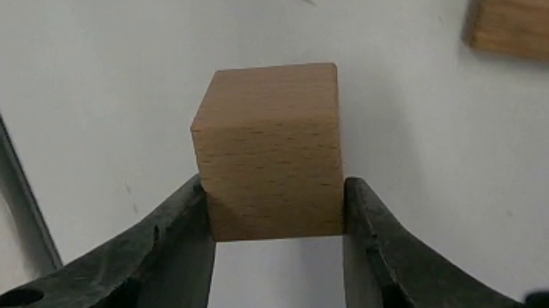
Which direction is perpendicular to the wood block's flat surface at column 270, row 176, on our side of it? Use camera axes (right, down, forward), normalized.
(-0.09, 0.47, -0.88)
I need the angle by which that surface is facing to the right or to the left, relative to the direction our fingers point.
3° left
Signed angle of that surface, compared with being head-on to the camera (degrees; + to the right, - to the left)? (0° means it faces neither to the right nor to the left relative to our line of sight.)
-7
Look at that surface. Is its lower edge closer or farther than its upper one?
farther
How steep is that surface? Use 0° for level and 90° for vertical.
9°
